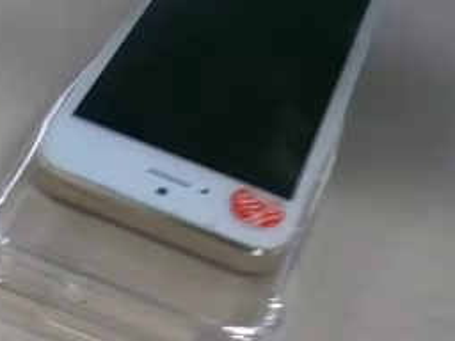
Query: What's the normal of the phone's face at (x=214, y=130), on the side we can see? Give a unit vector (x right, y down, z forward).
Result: (0.25, -0.73, -0.64)
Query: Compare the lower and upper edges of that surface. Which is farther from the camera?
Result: the upper edge
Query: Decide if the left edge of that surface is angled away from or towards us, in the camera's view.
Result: towards us
